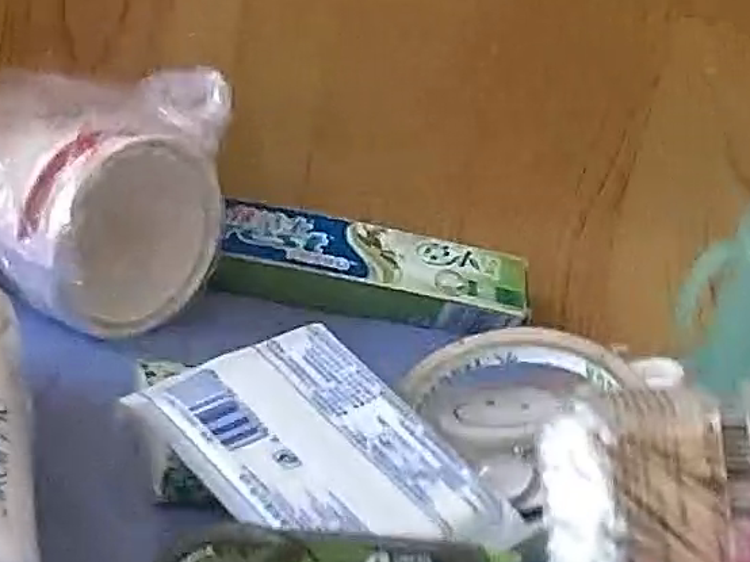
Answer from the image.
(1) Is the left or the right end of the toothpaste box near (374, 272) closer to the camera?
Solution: The left end
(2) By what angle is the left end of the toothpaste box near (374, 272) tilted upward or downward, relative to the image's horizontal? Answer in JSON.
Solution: {"direction": "up", "degrees": 11}
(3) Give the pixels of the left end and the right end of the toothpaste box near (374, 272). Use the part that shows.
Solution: (218, 243) and (529, 304)
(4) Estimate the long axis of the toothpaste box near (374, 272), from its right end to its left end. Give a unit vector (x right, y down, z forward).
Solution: [-0.97, -0.19, -0.17]
